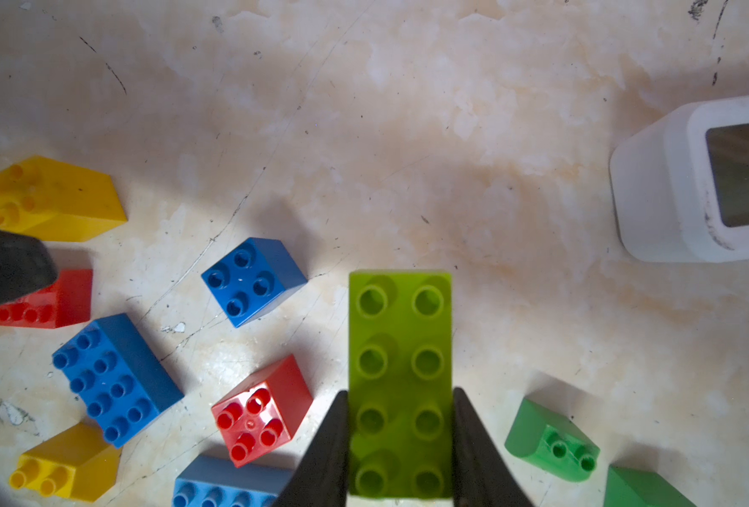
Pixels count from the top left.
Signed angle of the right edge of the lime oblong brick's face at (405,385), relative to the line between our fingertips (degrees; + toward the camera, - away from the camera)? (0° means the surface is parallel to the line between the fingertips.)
1

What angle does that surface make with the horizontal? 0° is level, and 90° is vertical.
1 deg

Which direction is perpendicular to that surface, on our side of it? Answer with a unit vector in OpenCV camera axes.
x=-0.07, y=0.01, z=-1.00

